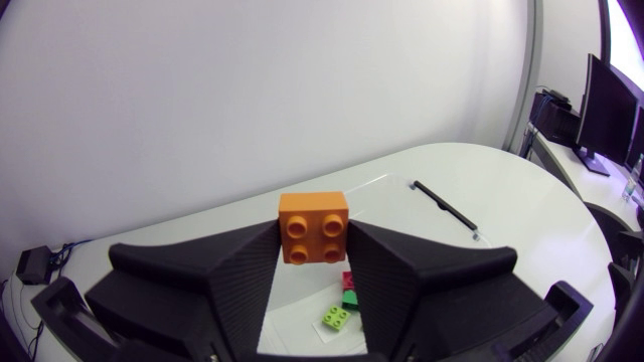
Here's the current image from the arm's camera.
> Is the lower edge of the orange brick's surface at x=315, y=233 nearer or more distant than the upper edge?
more distant
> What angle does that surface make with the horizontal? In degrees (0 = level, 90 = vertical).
66 degrees
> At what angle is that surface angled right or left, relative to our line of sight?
2 degrees right
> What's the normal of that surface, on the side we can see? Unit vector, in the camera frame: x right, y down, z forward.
[0.06, 0.24, -0.97]
